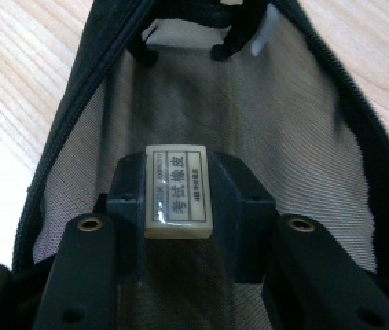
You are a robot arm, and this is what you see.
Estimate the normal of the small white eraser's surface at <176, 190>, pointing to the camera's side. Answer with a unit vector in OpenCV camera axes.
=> x=0.12, y=-0.42, z=-0.90
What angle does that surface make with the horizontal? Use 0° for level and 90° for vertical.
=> 12°
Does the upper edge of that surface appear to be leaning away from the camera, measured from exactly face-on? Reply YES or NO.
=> YES
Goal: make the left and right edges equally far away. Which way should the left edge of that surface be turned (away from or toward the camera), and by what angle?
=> turn it 4° away from the camera
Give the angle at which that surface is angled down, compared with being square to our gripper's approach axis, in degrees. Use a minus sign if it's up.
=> -43
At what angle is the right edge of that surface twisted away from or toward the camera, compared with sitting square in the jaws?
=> 1° toward the camera
